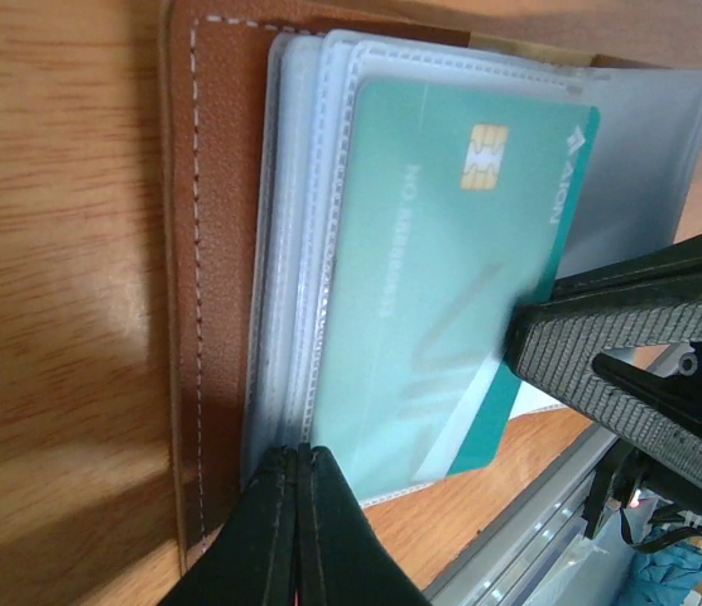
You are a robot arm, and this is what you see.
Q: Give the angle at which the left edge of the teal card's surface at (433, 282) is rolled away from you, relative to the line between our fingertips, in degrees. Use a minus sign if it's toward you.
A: -28
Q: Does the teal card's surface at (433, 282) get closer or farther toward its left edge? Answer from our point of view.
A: Closer
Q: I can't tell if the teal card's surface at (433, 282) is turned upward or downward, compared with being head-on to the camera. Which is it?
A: Down
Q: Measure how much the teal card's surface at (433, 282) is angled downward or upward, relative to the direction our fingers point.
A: 0°
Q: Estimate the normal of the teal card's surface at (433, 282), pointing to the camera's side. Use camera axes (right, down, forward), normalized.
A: x=0.54, y=0.40, z=-0.74
